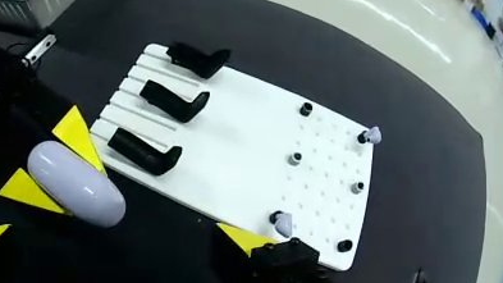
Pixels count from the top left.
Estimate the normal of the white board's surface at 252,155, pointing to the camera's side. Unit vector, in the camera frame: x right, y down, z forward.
(0.24, -0.44, -0.87)
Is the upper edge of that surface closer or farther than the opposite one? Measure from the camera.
Farther
